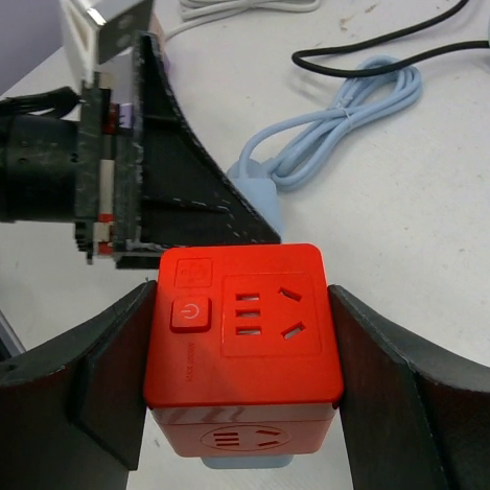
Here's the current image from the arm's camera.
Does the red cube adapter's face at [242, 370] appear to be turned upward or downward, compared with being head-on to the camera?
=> Up.
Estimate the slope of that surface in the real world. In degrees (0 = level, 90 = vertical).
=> 14 degrees.
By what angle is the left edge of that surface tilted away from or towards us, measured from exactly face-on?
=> Away by 1 degree.
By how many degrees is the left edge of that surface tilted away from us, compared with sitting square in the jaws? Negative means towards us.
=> 0
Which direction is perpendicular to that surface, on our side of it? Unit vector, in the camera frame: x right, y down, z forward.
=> (-0.01, -0.55, -0.83)
